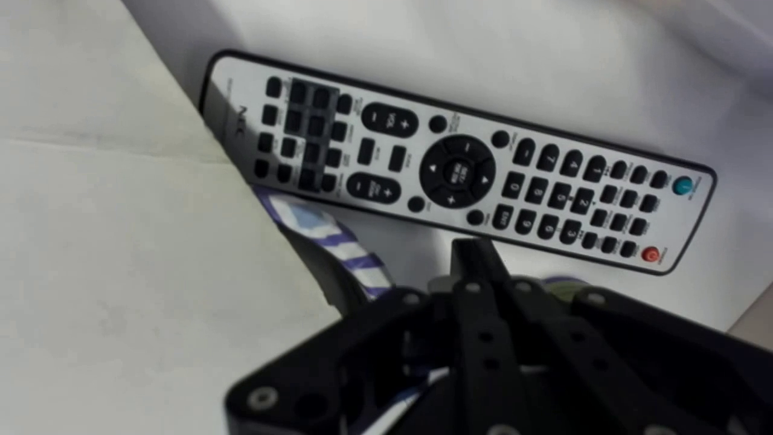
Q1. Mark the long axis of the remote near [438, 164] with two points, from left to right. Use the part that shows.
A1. [200, 99] and [697, 234]

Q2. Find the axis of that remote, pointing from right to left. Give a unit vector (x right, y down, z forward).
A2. (-0.96, -0.24, -0.13)

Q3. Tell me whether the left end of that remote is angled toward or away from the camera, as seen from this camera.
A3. toward the camera

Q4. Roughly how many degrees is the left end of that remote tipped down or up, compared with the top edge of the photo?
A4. 15 degrees up

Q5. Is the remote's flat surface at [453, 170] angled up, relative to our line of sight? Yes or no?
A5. no

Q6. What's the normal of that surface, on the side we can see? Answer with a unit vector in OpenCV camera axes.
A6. (0.05, 0.31, -0.95)

